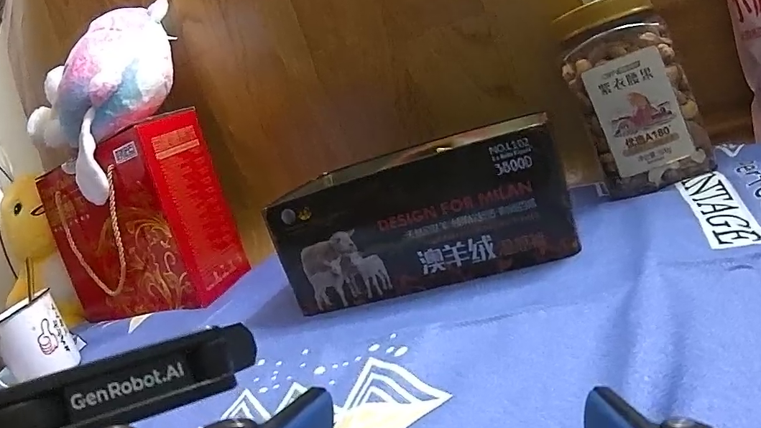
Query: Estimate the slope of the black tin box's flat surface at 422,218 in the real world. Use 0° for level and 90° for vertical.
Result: 85°
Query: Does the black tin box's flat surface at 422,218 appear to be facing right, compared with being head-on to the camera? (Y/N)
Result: N
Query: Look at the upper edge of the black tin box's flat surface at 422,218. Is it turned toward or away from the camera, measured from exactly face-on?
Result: toward the camera
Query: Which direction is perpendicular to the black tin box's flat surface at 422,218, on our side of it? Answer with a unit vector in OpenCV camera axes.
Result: x=-0.29, y=0.26, z=-0.92
